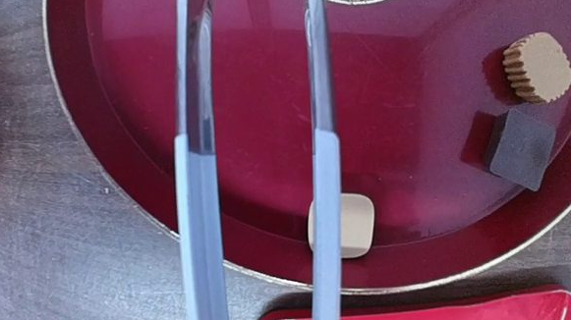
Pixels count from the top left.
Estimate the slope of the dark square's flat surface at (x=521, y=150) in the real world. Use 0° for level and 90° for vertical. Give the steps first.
Normal (right, down, forward): [-0.13, 0.10, -0.99]
Up: [-0.13, 0.10, -0.99]
Result: 0°
